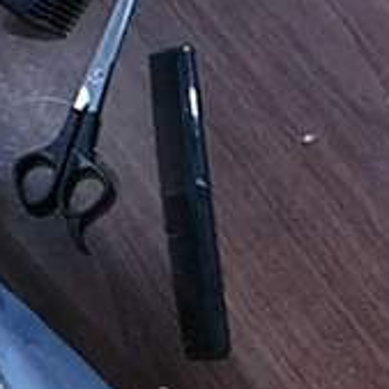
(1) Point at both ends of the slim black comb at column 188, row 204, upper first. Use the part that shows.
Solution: column 167, row 47 and column 210, row 361
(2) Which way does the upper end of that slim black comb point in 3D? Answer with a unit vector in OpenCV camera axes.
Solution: (-0.13, -0.93, 0.33)
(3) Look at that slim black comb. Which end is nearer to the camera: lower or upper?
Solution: The lower end.
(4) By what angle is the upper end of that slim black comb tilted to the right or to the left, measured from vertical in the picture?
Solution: 8° to the left.
